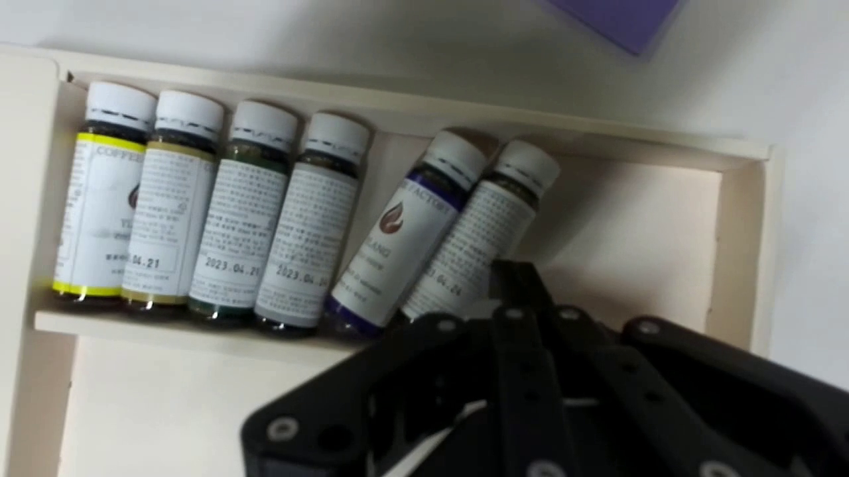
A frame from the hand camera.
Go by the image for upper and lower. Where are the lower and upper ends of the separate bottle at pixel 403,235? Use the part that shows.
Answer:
344,333 and 463,138
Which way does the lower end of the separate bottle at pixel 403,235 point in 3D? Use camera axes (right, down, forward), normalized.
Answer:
[-0.52, 0.85, -0.03]
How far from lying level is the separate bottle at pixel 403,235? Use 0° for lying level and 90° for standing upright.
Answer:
1°
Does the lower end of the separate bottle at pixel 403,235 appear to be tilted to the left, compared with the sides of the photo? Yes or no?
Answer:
yes
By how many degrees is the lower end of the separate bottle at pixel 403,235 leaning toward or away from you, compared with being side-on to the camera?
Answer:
toward by 1°
